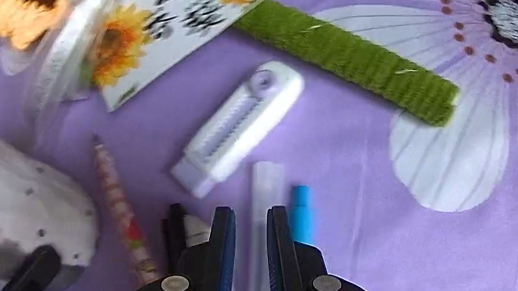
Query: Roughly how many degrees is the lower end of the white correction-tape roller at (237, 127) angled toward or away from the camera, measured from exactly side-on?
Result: Toward the camera by 5°.
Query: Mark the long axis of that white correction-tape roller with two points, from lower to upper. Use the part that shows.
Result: (183, 187) and (292, 66)
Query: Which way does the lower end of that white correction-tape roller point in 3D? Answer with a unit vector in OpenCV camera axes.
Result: x=-0.66, y=0.75, z=-0.09
